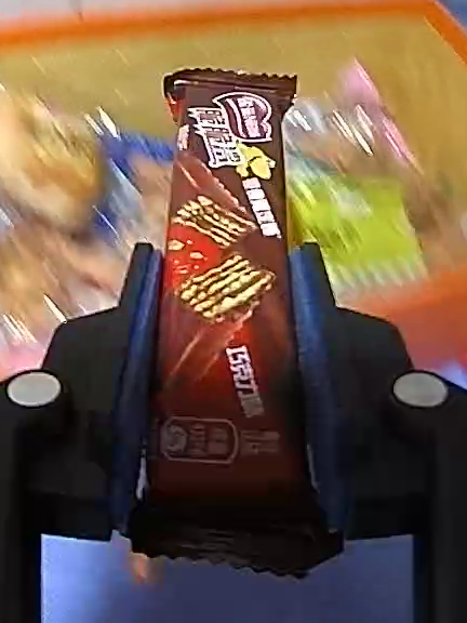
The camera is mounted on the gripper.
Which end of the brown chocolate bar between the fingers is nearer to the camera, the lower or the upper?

lower

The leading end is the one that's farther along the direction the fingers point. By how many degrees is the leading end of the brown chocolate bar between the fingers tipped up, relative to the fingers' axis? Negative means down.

18

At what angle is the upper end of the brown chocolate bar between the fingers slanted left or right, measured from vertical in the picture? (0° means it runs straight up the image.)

0 degrees

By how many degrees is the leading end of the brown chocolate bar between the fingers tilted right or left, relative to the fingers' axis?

right by 1 degree

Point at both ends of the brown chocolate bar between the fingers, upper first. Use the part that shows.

226,70 and 229,576

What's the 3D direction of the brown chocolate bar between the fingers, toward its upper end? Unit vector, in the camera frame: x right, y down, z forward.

x=-0.01, y=-0.78, z=0.62

